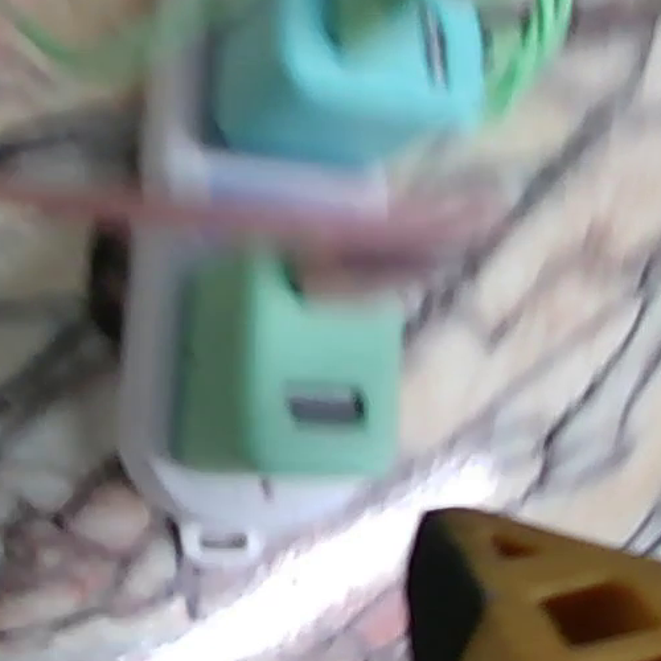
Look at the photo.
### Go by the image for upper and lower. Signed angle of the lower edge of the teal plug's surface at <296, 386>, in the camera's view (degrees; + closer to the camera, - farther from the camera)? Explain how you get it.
Normal (right, down, forward): [0.41, -0.09, -0.91]
Result: 2

